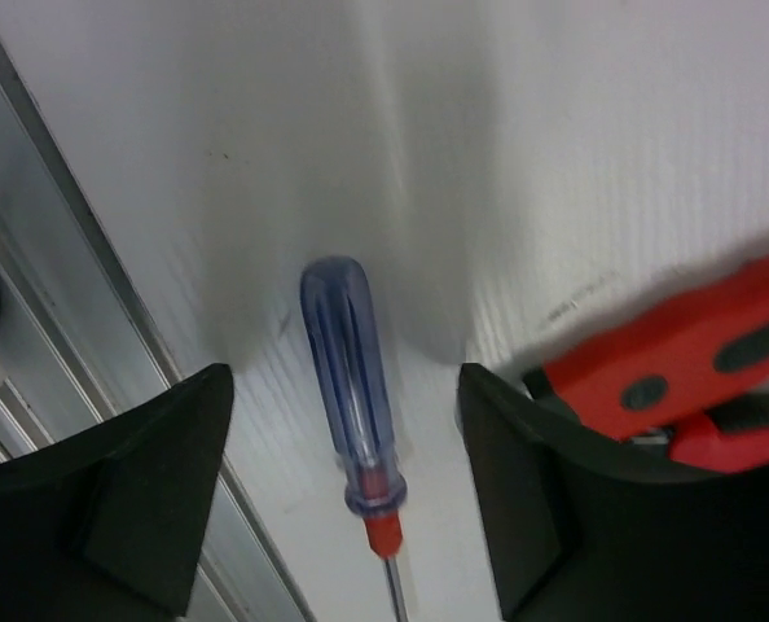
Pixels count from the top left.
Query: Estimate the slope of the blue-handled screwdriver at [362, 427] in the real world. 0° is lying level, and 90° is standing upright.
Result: 1°.
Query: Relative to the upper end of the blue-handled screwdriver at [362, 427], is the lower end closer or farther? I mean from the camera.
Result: Farther.
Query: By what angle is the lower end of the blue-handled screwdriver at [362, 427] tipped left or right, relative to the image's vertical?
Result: 12° right.
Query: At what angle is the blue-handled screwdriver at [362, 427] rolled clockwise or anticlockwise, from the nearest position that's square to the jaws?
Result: 10° anticlockwise.
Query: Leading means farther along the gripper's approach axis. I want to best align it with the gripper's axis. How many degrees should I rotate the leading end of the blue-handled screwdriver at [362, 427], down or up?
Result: Turn it 64° down.
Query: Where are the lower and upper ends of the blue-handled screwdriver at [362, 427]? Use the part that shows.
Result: [403, 621] and [326, 257]
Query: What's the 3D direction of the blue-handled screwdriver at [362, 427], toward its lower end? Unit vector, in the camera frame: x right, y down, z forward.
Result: [0.15, 0.90, 0.40]
